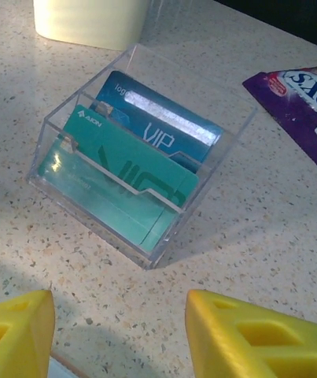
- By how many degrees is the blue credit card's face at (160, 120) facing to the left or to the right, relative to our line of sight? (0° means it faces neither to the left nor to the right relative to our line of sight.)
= 8 degrees to the left.
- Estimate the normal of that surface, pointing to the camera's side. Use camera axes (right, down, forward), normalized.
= (-0.14, -0.04, -0.99)
